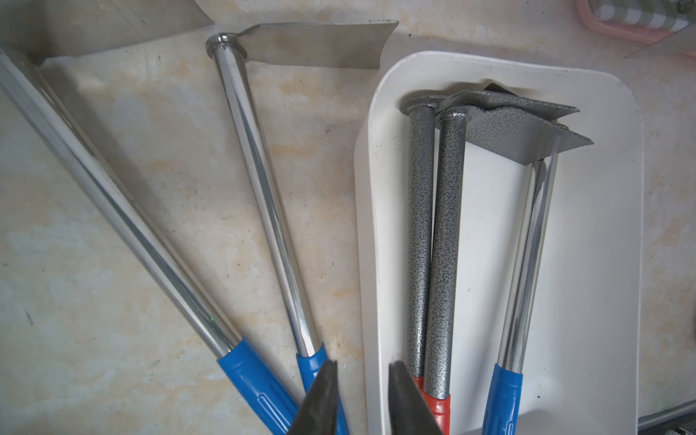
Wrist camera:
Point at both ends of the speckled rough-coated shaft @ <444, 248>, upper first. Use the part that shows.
<452, 107> and <435, 397>

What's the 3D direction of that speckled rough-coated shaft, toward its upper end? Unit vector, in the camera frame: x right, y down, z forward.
[0.07, -1.00, 0.04]

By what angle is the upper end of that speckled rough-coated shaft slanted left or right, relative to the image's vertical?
3 degrees right

